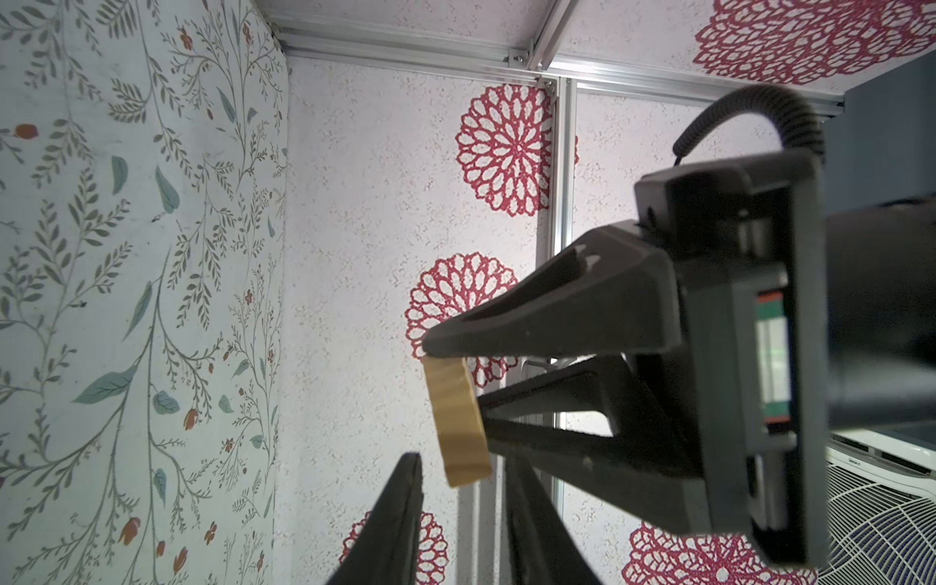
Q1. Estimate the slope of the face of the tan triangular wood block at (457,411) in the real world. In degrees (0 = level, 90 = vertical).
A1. 71°

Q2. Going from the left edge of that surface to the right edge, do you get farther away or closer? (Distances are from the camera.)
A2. Closer

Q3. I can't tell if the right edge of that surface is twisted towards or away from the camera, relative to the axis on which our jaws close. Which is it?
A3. Towards the camera

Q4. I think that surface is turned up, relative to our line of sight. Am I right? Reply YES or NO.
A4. YES

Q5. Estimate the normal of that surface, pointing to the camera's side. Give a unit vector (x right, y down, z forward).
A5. x=-0.20, y=-0.45, z=-0.87

